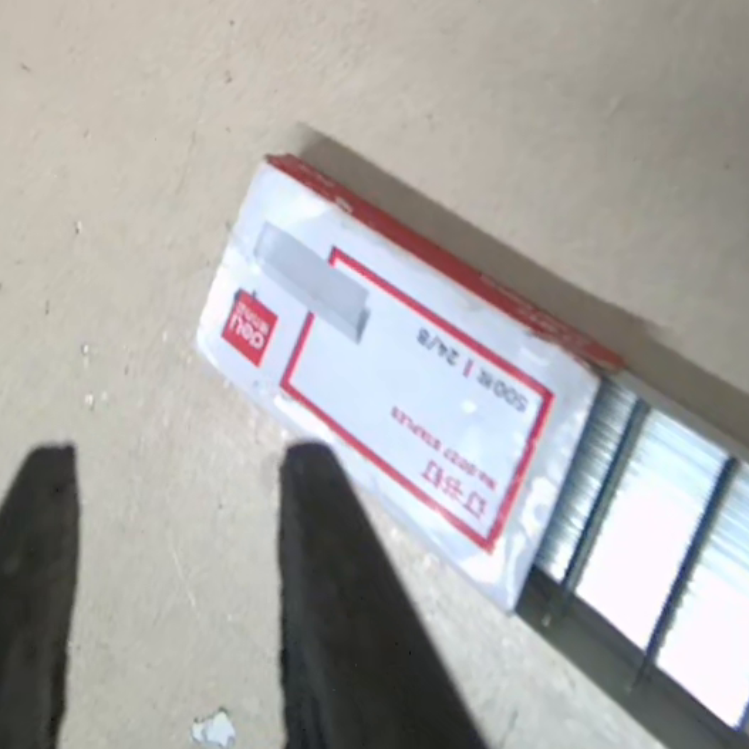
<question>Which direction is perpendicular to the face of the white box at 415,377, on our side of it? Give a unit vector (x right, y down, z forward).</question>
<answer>(-0.46, 0.16, -0.87)</answer>
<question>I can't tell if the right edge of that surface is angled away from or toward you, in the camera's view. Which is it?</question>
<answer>toward me</answer>
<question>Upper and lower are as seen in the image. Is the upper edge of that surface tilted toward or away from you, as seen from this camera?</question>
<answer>toward me</answer>
